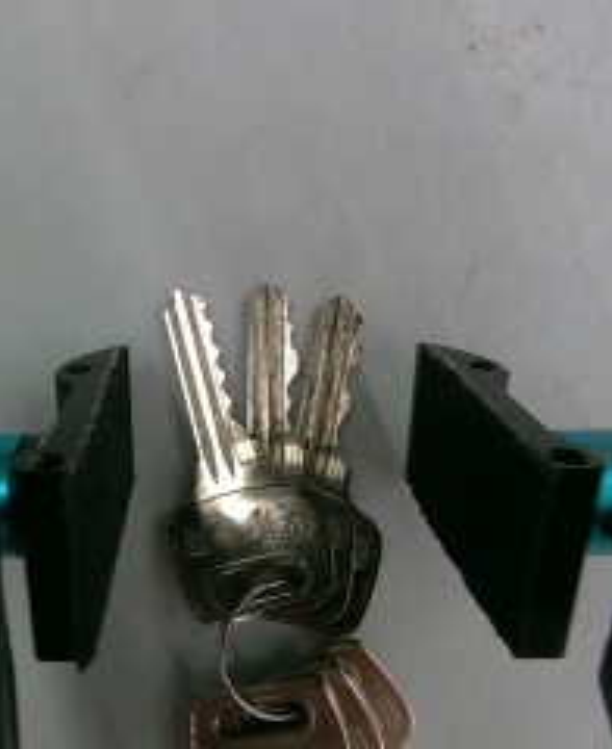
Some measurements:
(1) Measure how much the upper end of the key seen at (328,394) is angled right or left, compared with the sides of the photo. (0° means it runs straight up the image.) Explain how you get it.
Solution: Ends: upper (342,298); lower (314,490)
Result: 8° right.
